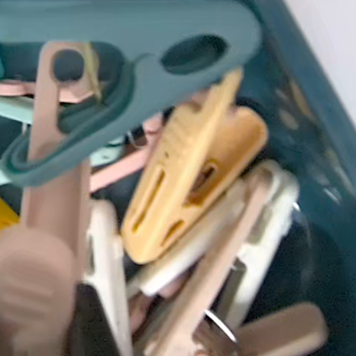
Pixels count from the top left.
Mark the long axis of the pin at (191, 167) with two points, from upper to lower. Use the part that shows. (255, 79) and (127, 254)
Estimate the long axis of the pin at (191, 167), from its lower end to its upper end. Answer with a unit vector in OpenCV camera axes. x=0.57, y=-0.72, z=-0.40
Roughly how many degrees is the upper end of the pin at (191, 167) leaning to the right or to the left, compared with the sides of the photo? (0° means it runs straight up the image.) 36 deg right.
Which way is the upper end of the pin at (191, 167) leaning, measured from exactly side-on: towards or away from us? Towards.
